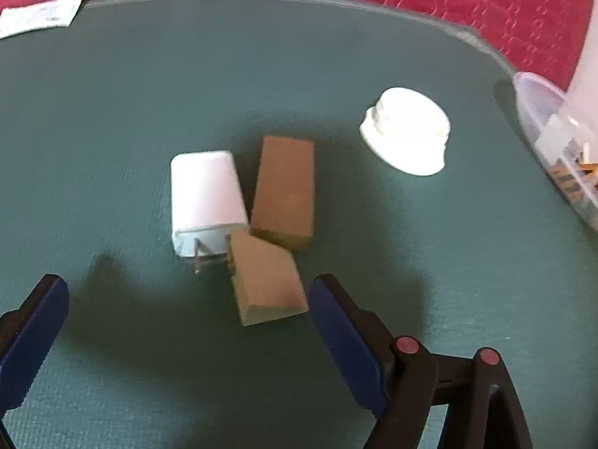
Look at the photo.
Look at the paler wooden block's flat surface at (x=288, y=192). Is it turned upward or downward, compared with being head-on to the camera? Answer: up
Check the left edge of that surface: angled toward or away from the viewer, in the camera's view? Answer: toward
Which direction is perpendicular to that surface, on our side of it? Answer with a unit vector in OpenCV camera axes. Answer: [0.22, -0.55, -0.81]
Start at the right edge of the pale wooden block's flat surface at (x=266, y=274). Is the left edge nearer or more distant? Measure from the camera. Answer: nearer
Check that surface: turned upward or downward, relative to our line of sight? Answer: up
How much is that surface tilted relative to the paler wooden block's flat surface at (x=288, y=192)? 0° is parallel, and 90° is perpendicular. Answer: 18 degrees
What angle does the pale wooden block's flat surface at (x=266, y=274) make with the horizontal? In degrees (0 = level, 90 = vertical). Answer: 18 degrees
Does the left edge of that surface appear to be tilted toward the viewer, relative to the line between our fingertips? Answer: yes
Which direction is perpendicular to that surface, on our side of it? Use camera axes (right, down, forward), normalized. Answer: [0.45, -0.64, -0.62]
